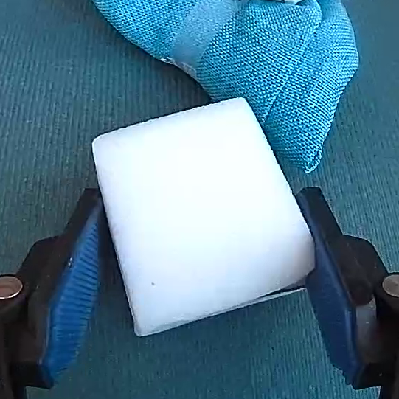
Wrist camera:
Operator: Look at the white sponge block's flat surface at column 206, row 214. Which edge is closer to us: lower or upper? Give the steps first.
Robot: Normal (right, down, forward): x=0.02, y=-0.34, z=-0.94
Result: The lower edge.
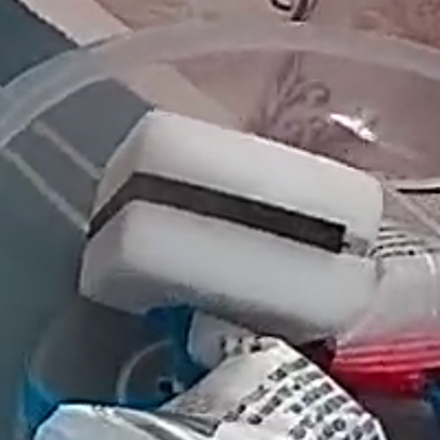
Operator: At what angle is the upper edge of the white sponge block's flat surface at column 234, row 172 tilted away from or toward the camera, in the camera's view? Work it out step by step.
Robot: Normal (right, down, forward): x=0.18, y=-0.17, z=-0.97
Result: 12° away from the camera.
